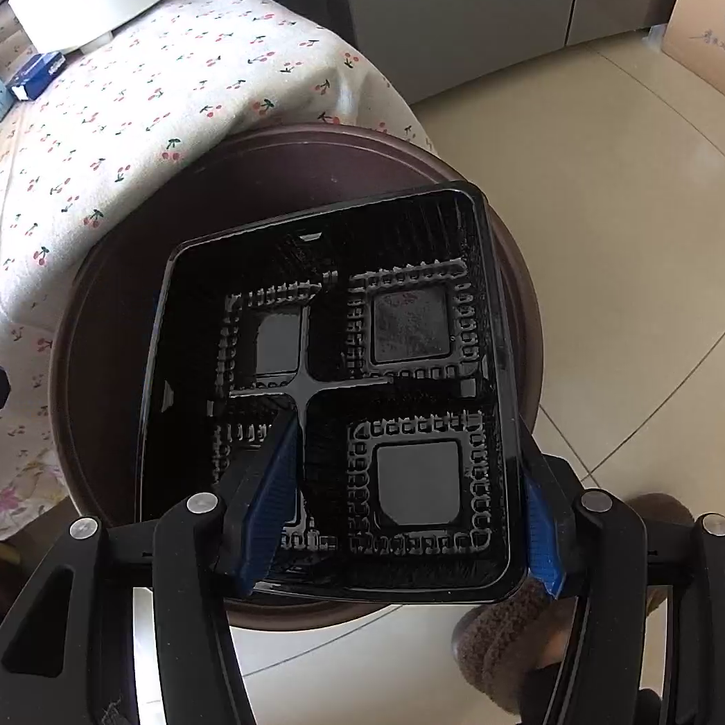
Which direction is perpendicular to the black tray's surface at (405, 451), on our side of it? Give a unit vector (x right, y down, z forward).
(-0.31, -0.27, -0.91)

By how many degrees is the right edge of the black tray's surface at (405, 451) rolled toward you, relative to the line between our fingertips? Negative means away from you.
13

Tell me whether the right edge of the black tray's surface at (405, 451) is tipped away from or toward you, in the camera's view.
toward

